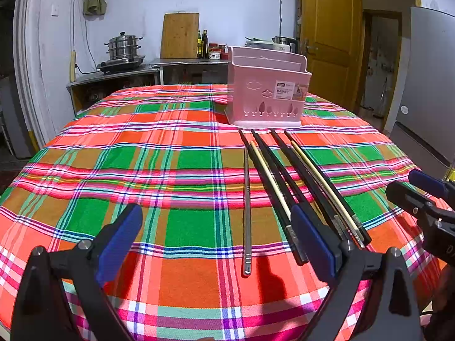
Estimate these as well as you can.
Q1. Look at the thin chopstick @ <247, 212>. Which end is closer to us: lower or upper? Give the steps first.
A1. Ends: lower <246, 276>; upper <245, 147>
Axis, upper to lower (right, down, forward): [-0.06, 0.61, -0.79]
Result: Lower.

